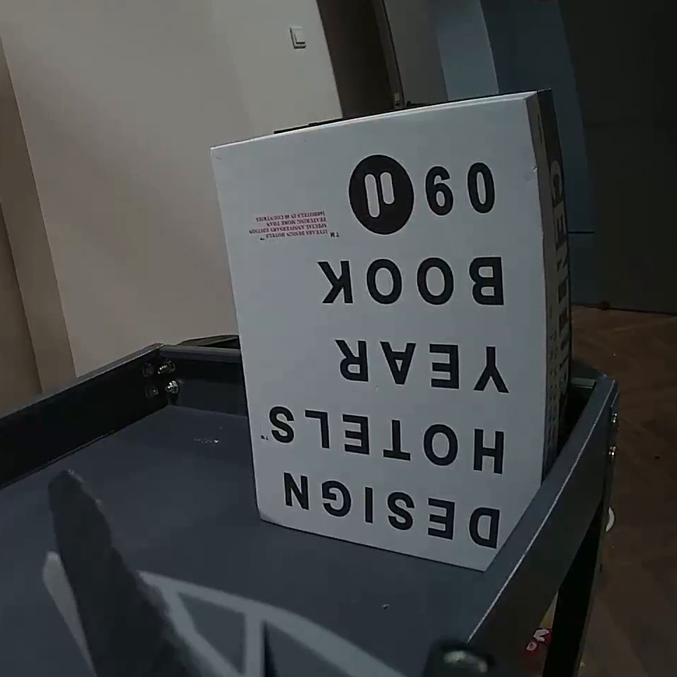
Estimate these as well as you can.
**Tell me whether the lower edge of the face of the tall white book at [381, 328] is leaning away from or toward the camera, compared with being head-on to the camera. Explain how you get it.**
Normal (right, down, forward): (-0.37, 0.28, -0.89)
Result: Away from the camera

